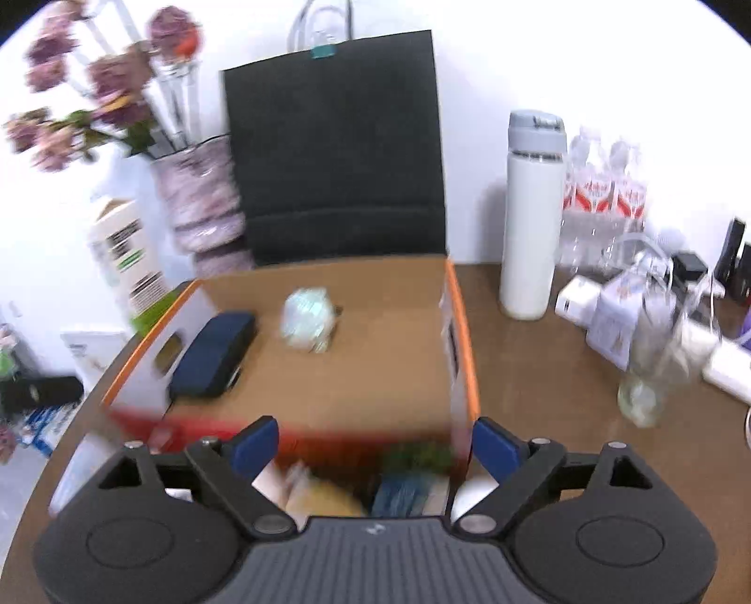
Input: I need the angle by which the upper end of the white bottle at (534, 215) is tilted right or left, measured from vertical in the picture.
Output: 4 degrees right
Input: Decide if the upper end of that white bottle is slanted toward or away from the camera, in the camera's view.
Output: toward
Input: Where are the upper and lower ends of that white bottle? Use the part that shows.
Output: (536, 111) and (521, 320)
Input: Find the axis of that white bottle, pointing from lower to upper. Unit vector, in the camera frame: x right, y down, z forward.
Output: (-0.12, -0.84, -0.53)
